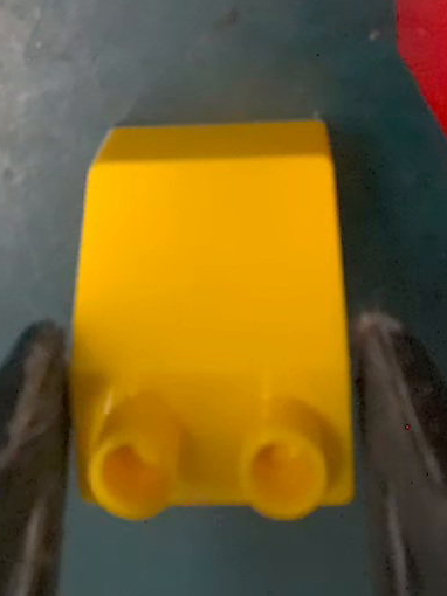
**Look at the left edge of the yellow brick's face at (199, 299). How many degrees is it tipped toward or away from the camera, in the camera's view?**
4° away from the camera

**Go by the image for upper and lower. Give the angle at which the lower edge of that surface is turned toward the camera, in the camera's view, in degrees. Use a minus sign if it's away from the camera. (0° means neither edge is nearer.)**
16

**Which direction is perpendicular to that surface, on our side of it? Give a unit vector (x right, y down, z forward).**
(-0.03, -0.27, -0.96)

